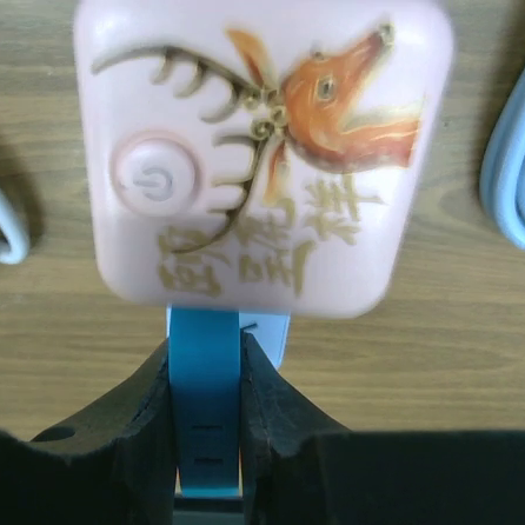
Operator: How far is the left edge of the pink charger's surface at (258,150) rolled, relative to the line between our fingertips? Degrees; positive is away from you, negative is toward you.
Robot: 3
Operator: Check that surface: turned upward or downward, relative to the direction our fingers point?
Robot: Upward
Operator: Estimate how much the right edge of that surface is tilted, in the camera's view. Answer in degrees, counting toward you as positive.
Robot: -1
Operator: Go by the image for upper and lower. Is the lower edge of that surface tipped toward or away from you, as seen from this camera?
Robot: Away from me
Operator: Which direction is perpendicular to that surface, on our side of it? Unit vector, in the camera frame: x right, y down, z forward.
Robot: [0.02, 0.51, -0.86]
